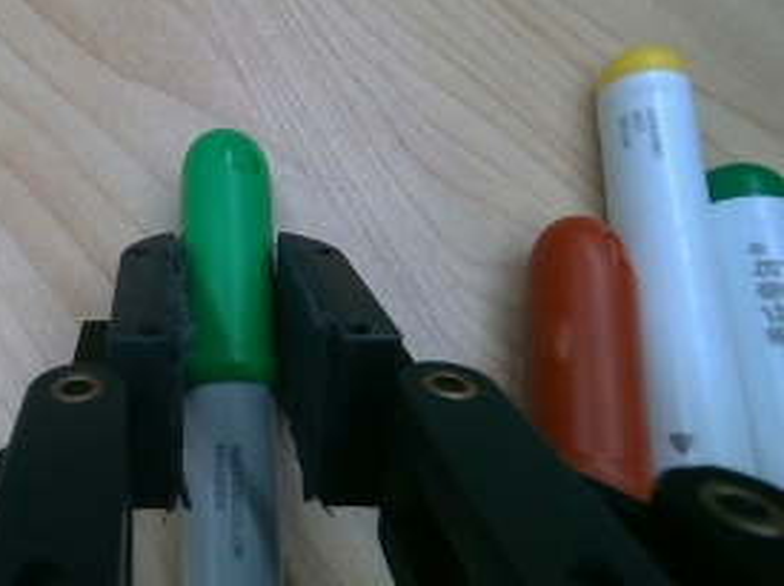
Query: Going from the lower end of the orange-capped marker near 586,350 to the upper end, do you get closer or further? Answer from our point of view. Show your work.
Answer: Ends: upper 571,218; lower 602,493
Axis, lower to upper (right, down, forward): [0.02, -0.94, 0.34]
Result: Further.
